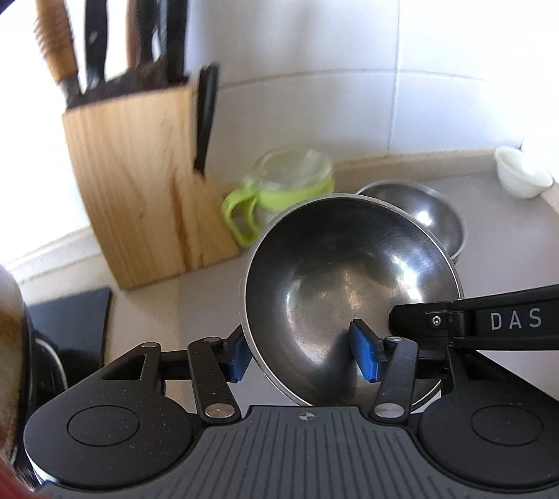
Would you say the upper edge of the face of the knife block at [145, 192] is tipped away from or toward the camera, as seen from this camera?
toward
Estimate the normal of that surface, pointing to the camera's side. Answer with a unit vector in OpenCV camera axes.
[0.29, 0.70, -0.65]
